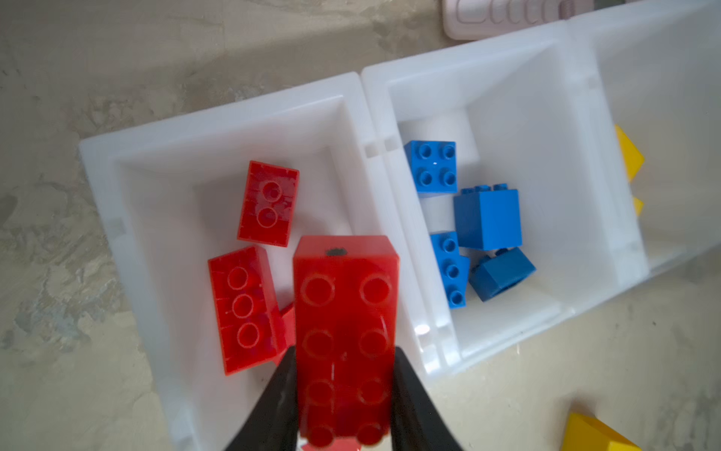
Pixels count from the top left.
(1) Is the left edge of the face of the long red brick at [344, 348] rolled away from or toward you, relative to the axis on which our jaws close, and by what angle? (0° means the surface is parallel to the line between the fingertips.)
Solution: 1° toward me
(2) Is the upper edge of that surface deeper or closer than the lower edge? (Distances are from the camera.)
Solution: Closer
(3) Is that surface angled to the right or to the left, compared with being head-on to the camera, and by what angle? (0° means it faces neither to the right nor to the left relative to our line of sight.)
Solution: 1° to the right
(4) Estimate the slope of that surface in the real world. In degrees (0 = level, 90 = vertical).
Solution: 12°
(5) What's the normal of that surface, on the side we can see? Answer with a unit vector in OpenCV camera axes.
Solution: [0.08, 0.17, -0.98]
